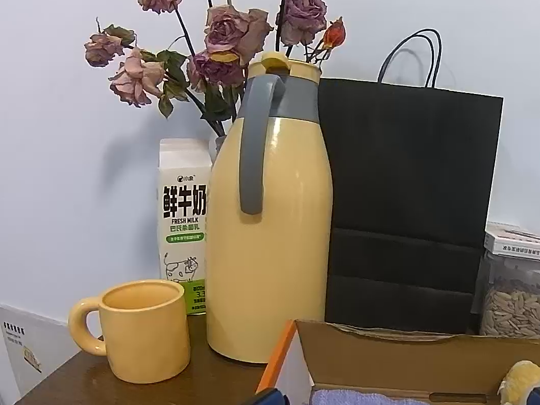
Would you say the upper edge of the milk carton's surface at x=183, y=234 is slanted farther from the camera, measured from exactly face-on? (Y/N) N
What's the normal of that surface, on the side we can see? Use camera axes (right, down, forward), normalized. (0.27, 0.09, -0.96)
